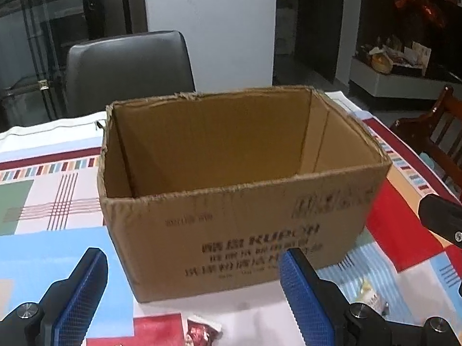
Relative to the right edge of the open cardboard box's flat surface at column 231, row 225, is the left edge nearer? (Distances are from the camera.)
yes
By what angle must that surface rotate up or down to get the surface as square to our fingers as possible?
turn it 25 deg up
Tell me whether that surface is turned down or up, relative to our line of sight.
down
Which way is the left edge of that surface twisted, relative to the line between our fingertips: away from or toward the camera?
toward the camera
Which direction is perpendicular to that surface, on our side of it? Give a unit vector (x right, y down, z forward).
[0.24, 0.64, -0.73]
